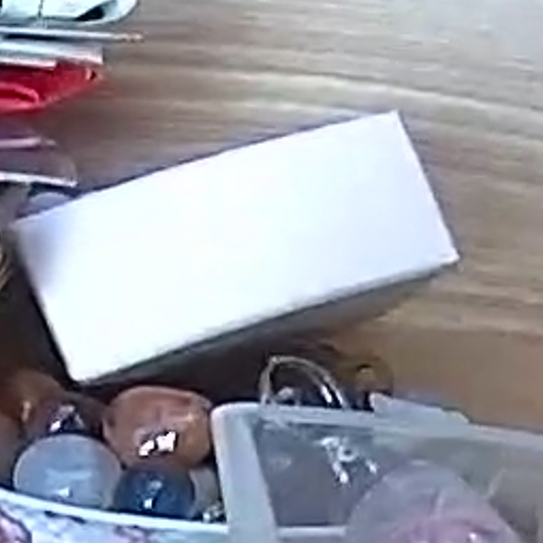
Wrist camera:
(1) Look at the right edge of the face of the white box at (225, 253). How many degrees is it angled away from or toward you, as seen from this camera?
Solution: Away from me by 4 degrees
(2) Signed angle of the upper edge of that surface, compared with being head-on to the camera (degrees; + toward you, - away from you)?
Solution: -7
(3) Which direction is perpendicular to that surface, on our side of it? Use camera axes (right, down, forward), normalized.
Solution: x=0.11, y=-0.11, z=-0.99
